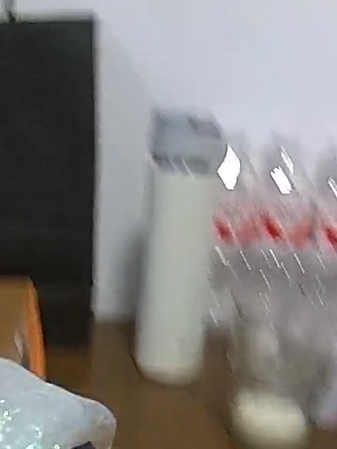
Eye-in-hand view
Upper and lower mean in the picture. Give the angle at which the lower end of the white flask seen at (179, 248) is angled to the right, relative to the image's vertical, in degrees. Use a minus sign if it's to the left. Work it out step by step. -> Ends: lower (165, 384); upper (187, 111)
Result: -5
